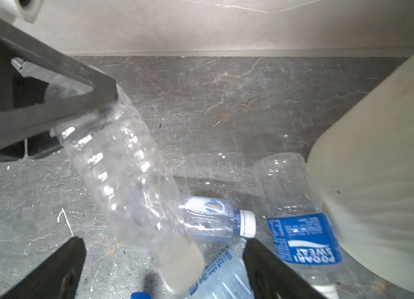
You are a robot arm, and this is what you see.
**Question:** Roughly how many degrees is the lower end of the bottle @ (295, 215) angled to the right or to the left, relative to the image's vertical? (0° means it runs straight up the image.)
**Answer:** right by 20°

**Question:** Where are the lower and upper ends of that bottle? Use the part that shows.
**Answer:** (325, 298) and (274, 154)

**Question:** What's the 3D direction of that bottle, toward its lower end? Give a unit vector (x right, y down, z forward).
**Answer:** (0.19, 0.92, -0.36)

